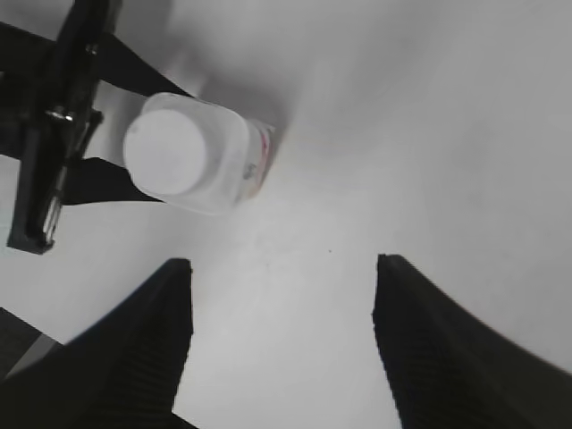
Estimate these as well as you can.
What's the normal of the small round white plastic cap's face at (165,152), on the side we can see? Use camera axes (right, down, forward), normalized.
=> [-0.14, 0.11, -0.98]
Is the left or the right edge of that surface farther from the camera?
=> left
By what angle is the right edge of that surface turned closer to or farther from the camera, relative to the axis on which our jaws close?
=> 9° closer
